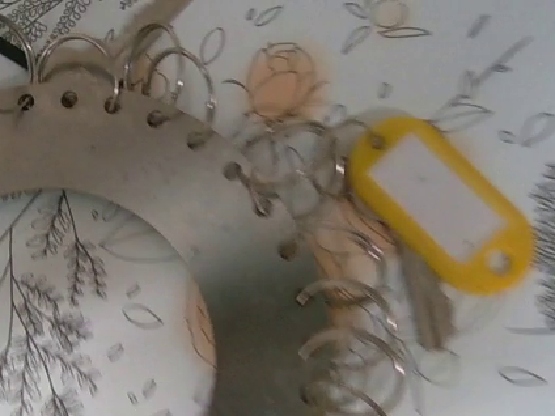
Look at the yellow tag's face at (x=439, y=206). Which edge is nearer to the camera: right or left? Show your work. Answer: Normal (right, down, forward): x=0.15, y=-0.24, z=-0.96
Result: the left edge
